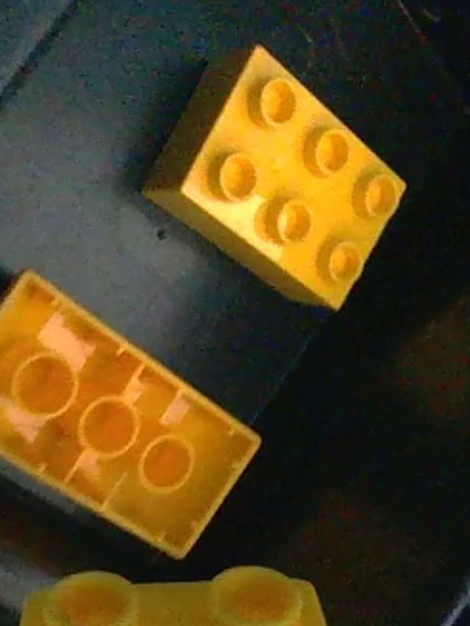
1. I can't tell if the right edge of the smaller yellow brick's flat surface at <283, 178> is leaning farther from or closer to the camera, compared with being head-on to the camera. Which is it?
farther from the camera
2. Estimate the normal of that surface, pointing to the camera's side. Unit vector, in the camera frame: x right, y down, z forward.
x=0.47, y=0.15, z=-0.87
